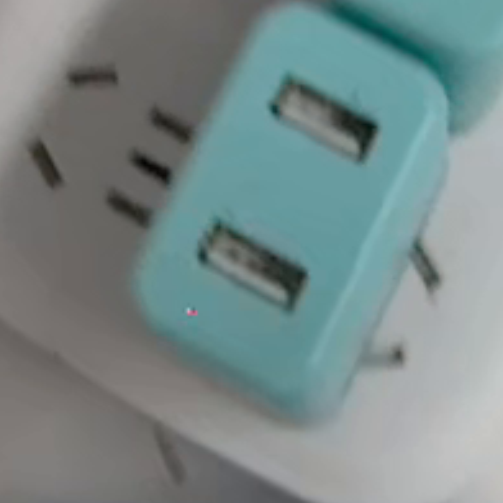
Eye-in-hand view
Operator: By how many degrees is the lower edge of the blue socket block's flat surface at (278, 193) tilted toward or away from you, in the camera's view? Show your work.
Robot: Normal (right, down, forward): (-0.12, -0.14, -0.98)
Result: 10° toward
